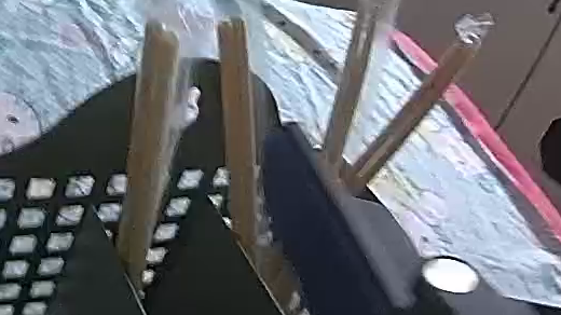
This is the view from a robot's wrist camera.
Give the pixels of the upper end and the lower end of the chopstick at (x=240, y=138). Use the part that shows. (x=230, y=16) and (x=244, y=261)
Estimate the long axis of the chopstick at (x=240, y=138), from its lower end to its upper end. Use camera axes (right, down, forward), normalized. (-0.04, -0.88, -0.47)
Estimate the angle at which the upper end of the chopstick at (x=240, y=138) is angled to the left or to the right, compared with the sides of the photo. 3 degrees left.
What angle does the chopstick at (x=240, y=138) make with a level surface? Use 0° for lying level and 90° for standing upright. 61 degrees.
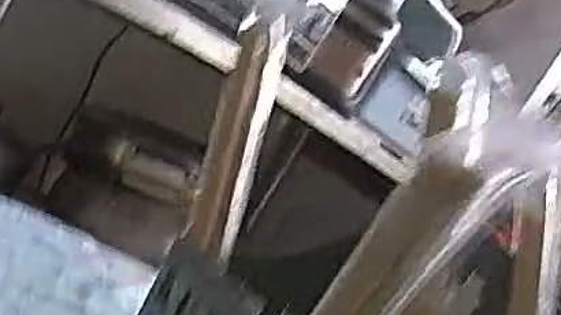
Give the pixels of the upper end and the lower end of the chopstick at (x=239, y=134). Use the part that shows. (x=273, y=14) and (x=203, y=256)
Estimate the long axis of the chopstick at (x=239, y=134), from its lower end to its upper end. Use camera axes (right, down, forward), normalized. (0.27, -0.90, 0.34)
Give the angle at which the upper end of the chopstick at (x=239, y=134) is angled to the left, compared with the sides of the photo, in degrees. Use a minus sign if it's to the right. -16
